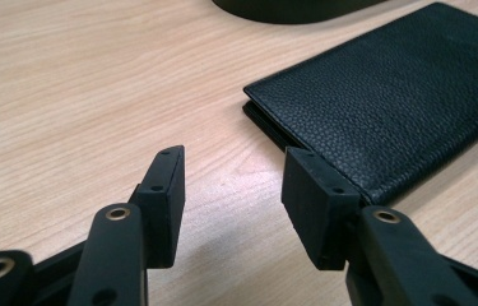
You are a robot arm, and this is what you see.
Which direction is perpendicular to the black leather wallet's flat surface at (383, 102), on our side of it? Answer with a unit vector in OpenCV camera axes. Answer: [0.05, -0.61, -0.79]
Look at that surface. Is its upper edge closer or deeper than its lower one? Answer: Deeper.
